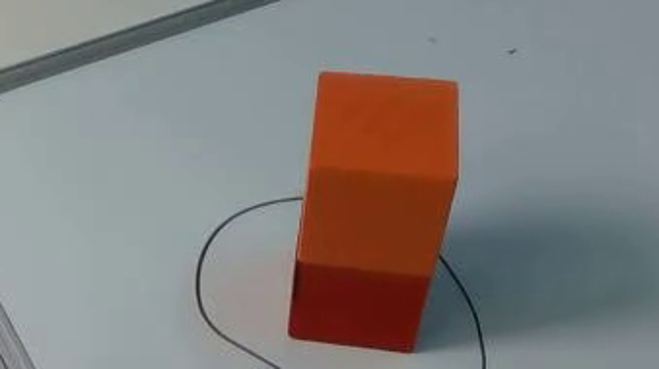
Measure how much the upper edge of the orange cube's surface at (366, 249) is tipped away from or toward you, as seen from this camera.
48° toward me.
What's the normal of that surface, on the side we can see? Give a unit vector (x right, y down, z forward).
[-0.10, 0.70, -0.71]
